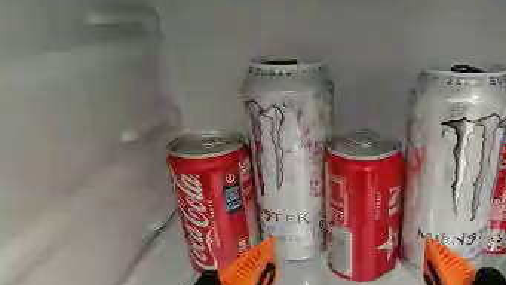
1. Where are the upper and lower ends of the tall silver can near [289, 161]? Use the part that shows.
[281, 59] and [296, 258]
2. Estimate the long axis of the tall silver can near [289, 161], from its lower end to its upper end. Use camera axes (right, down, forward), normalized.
(-0.10, -0.94, -0.31)
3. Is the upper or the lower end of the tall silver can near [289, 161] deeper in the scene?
The lower end
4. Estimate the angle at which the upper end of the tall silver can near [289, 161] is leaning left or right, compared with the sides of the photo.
5 degrees left
